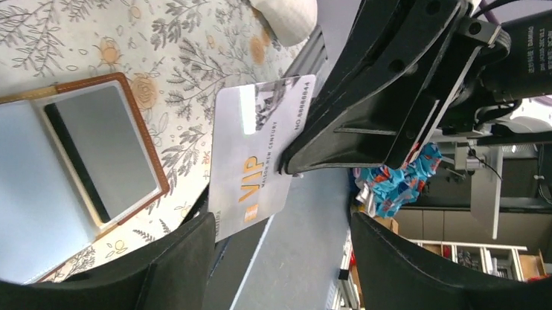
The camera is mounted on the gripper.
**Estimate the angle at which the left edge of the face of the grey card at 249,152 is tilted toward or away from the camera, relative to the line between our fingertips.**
Toward by 43°

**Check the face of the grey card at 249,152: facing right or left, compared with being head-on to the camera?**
Right

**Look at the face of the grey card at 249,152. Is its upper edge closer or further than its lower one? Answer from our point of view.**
Closer

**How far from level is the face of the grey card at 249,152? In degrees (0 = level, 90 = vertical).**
36°

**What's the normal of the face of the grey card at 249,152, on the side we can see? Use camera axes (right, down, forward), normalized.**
(0.67, 0.51, -0.55)

